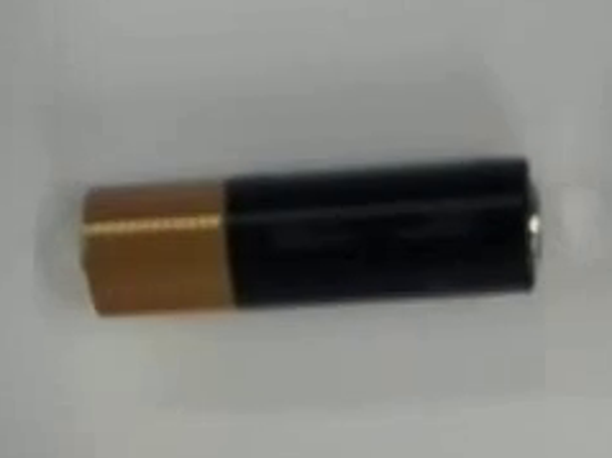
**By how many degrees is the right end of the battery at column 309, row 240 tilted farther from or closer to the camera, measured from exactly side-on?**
6 deg closer

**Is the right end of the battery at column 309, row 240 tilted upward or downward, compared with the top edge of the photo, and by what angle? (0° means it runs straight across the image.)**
5 deg up

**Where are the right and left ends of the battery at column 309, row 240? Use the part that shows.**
column 538, row 221 and column 80, row 260

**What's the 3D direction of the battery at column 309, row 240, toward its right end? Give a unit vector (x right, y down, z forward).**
(0.99, -0.09, -0.10)

